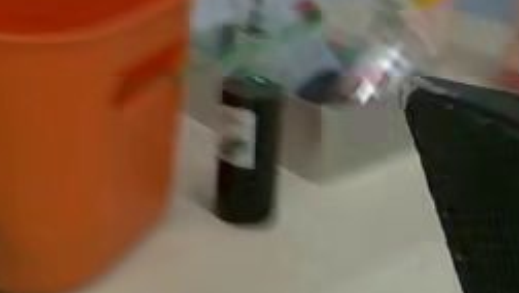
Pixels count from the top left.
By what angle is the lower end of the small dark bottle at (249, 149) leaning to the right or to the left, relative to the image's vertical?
5 degrees to the left
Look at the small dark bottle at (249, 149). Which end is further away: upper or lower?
the lower end
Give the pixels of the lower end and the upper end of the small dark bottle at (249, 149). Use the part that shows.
(243, 225) and (255, 74)
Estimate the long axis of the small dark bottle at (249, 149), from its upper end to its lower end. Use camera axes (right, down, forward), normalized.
(-0.09, 0.91, 0.40)
